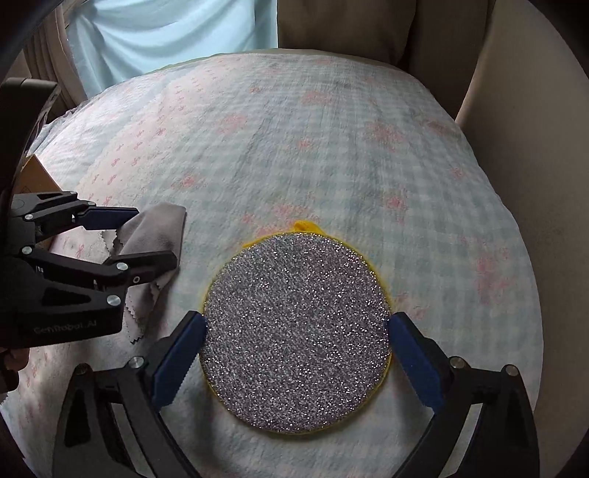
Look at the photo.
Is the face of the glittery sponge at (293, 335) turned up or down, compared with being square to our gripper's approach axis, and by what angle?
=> up by 39°
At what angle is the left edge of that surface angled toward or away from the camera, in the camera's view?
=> away by 2°
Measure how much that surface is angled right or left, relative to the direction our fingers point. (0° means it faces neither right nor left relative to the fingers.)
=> left by 2°
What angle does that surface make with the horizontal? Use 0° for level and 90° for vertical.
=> 3°
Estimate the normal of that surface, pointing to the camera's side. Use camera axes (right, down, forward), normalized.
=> x=-0.03, y=-0.46, z=-0.89
